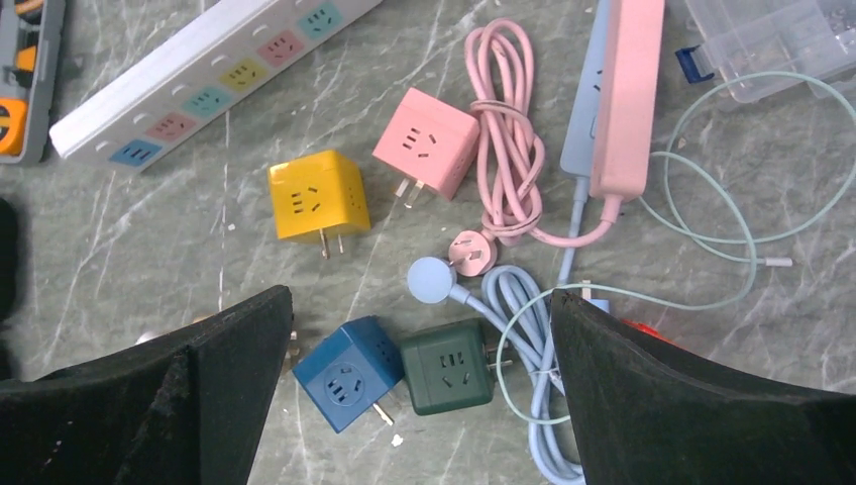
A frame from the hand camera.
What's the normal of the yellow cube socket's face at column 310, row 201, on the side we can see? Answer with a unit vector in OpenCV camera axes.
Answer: (-0.21, -0.05, -0.98)
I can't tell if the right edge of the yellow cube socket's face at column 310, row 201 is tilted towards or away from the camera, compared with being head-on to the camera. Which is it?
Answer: towards the camera
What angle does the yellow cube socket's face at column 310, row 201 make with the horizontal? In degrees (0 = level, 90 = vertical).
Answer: 1 deg
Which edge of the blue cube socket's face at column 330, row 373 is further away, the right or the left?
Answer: the left edge
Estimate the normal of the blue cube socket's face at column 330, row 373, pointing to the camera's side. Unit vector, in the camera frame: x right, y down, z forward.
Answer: (-0.20, -0.04, -0.98)
